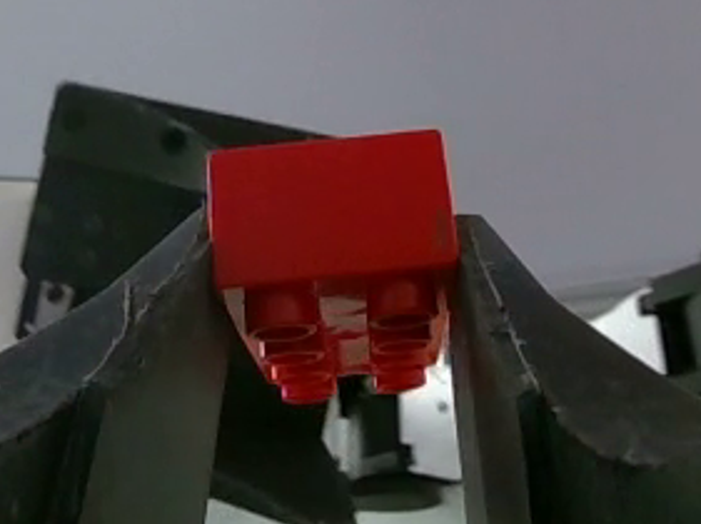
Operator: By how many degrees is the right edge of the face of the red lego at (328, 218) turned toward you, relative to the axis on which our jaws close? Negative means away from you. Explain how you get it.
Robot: Normal (right, down, forward): [-0.05, -0.28, -0.96]
Line between the fingertips: [1.00, 0.00, -0.04]
Result: 1
